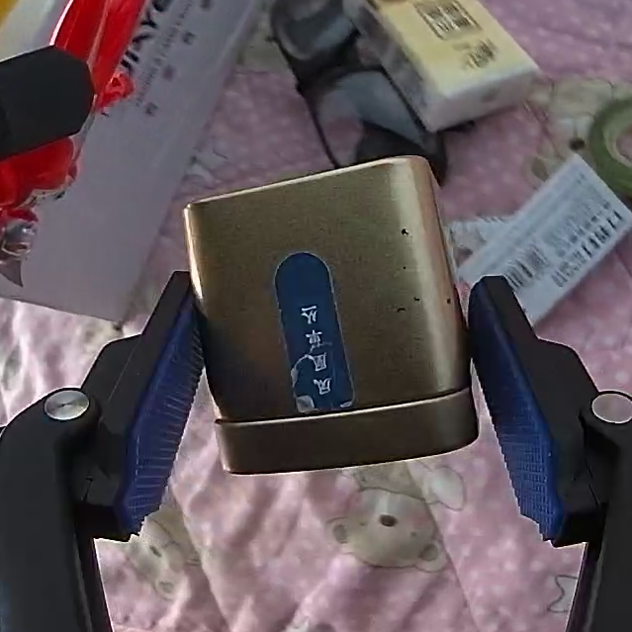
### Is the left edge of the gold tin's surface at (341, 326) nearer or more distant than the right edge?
More distant

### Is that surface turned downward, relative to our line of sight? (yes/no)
Yes

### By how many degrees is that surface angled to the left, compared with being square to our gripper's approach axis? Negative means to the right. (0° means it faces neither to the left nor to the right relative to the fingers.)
12

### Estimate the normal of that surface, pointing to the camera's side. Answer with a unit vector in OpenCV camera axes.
[-0.23, 0.13, -0.97]

